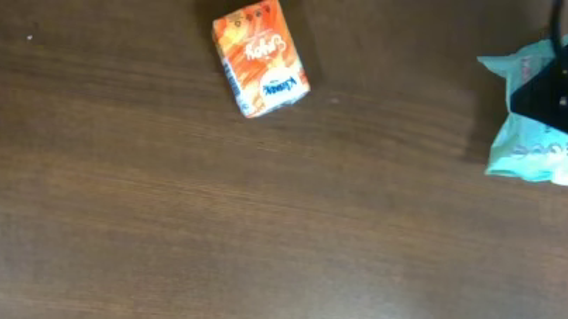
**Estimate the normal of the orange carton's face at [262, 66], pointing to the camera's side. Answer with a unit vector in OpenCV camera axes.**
[0.20, 0.09, -0.98]

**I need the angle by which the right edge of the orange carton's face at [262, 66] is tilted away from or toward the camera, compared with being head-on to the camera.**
9 degrees away

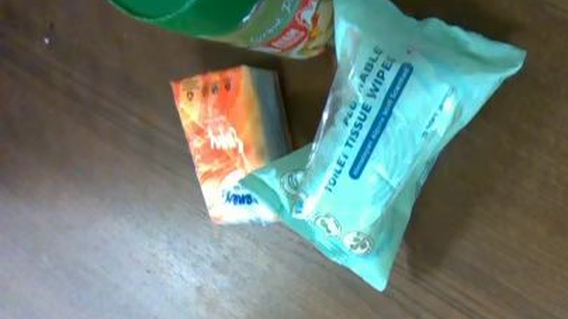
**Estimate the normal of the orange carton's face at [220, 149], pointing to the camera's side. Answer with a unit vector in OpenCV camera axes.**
[-0.70, 0.21, -0.68]

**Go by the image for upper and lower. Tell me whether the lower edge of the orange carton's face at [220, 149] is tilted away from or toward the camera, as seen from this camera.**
away

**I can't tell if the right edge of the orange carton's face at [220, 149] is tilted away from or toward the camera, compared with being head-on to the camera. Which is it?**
toward

